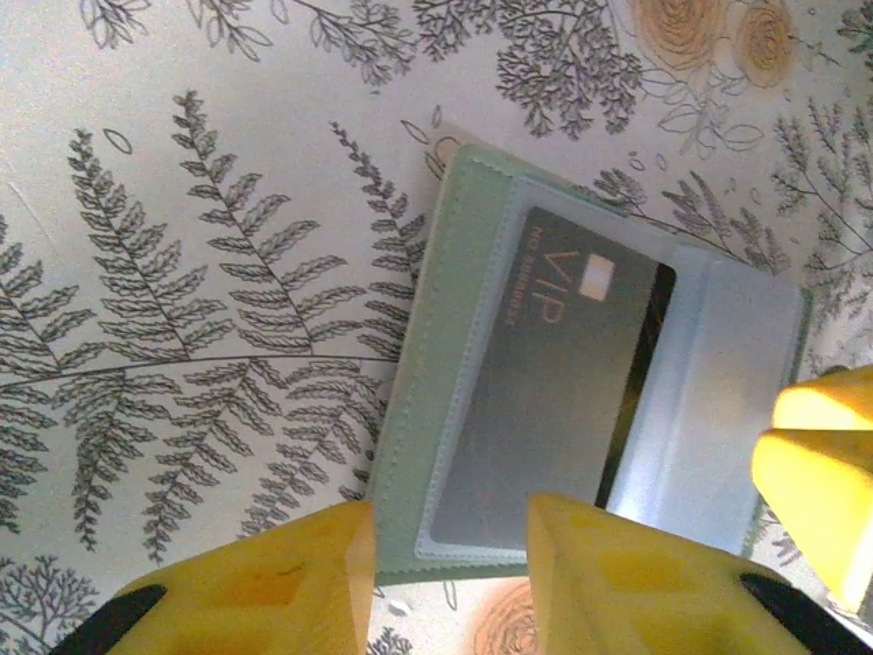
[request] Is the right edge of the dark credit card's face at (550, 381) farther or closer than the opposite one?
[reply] farther
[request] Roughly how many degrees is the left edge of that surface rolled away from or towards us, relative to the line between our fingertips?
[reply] 25° towards
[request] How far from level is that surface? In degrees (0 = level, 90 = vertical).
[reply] 3°
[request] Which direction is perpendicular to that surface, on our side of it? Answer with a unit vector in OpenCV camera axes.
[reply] x=0.40, y=0.11, z=-0.91
